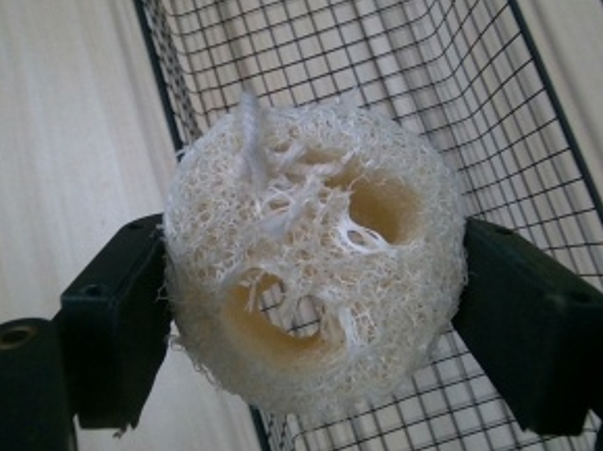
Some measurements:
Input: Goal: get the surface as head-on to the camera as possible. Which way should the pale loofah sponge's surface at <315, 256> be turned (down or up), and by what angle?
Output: Turn it 6° up
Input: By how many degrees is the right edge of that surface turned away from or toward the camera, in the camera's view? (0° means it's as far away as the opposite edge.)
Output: 6° away
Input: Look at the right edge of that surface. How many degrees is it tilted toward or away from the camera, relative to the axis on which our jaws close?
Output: 0°
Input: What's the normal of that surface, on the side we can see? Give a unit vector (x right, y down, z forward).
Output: (0.08, 0.04, -1.00)
